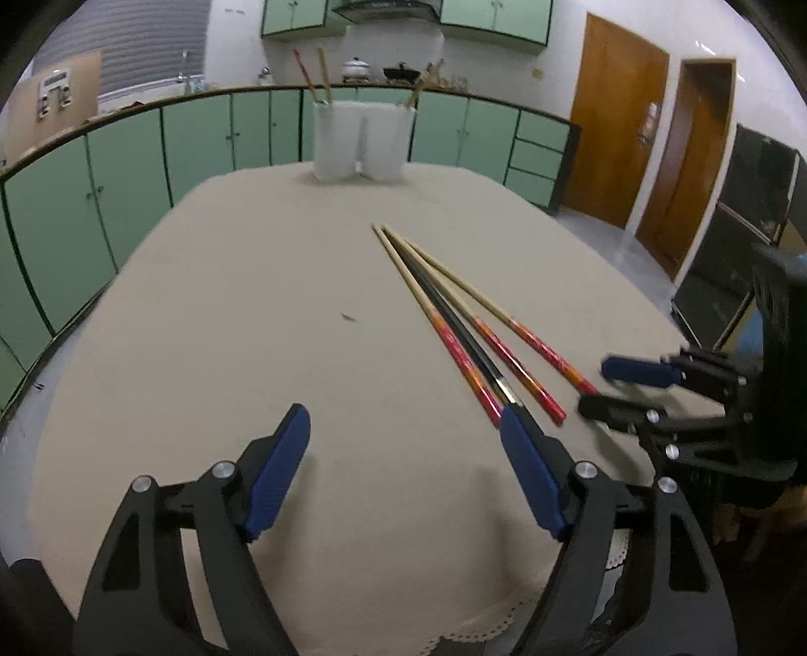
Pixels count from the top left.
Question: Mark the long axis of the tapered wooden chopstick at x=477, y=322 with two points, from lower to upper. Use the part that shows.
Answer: x=562, y=423 and x=385, y=226

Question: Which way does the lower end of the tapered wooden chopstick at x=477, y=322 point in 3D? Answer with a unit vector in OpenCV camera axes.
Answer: [0.44, 0.64, -0.63]

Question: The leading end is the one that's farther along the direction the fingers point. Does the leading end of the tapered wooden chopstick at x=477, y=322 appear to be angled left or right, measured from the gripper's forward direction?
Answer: Left

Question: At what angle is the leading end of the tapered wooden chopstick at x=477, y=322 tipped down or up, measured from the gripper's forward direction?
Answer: 31 deg up

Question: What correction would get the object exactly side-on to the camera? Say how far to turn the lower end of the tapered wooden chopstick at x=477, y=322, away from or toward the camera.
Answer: Turn it 38 deg away from the camera

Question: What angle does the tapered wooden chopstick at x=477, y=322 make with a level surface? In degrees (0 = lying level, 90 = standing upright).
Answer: 0 deg

